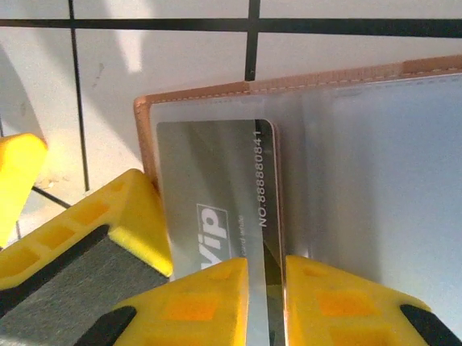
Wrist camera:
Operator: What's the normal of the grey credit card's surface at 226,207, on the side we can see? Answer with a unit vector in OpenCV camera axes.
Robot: (-0.58, 0.20, -0.79)
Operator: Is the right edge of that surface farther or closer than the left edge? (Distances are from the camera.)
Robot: closer
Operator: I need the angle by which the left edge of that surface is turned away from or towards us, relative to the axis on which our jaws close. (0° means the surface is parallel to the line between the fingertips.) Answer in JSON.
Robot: {"direction": "away", "degrees": 30}
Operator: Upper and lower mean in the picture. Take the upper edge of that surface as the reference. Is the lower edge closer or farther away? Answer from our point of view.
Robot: farther away
